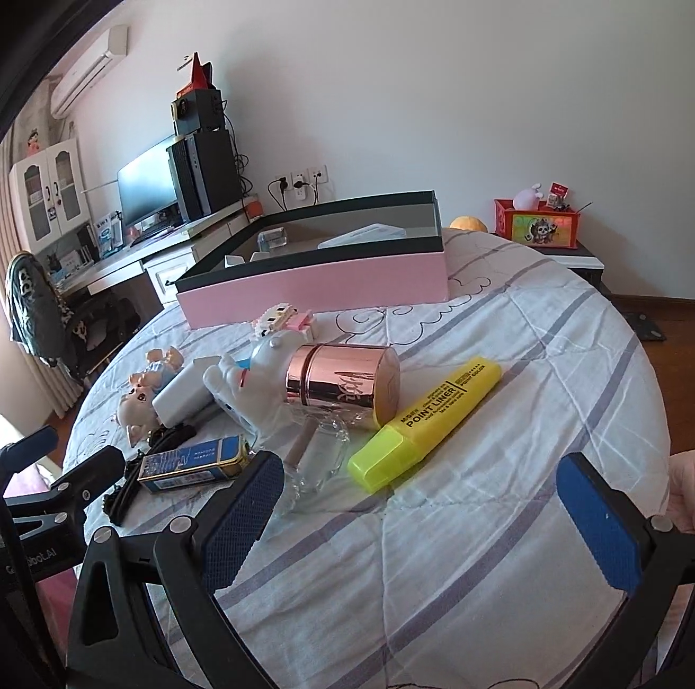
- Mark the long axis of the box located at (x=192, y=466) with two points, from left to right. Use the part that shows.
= (x=137, y=478) and (x=249, y=452)
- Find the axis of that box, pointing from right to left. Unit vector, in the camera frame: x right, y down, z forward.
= x=-0.97, y=0.26, z=-0.03
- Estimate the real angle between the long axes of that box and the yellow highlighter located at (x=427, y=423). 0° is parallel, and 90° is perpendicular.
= 28 degrees
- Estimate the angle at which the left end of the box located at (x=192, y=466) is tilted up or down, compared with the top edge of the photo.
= Down by 13 degrees
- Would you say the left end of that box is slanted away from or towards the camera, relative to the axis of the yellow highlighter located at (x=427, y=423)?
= Away from the camera
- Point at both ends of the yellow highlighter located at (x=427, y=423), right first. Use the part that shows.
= (x=493, y=359) and (x=358, y=484)
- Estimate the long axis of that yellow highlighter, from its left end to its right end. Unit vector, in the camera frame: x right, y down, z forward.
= x=0.77, y=-0.48, z=0.42
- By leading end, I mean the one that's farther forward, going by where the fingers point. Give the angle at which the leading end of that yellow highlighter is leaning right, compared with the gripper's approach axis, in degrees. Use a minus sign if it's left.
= 45
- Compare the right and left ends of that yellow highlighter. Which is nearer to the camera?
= The left end
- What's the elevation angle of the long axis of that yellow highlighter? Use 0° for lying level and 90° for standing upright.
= 0 degrees
